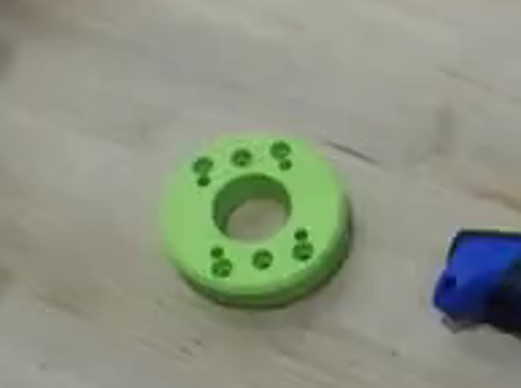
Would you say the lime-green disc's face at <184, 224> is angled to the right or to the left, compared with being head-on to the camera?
Left.
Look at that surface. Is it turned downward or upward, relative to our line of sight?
Up.
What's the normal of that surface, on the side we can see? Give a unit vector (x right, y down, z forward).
[-0.17, -0.54, -0.83]
